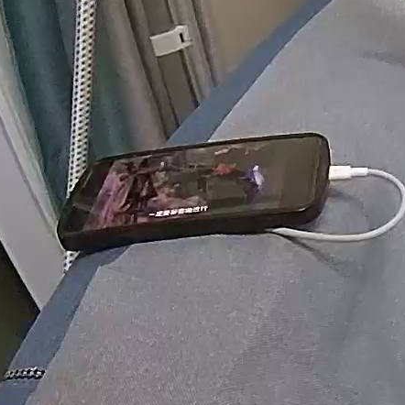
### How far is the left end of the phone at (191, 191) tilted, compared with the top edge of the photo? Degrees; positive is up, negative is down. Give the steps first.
Ends: left (55, 214); right (330, 174)
Result: -8

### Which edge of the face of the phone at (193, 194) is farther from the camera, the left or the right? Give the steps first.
Normal (right, down, forward): [-0.22, -0.79, -0.57]
Result: Left

